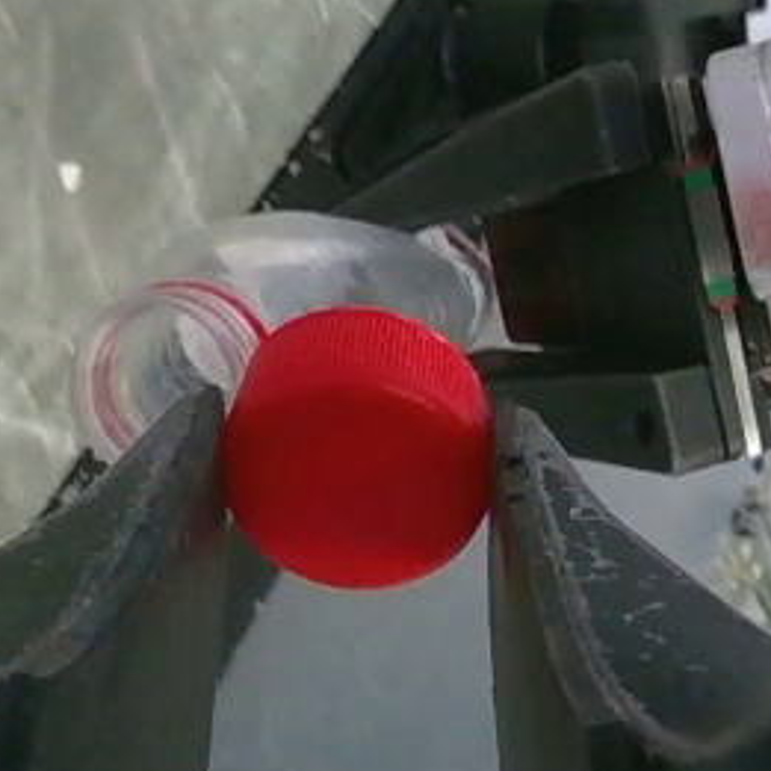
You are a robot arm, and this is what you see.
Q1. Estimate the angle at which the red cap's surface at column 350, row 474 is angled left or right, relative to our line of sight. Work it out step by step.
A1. Normal (right, down, forward): x=-0.04, y=0.33, z=-0.94
Result: 4 deg left

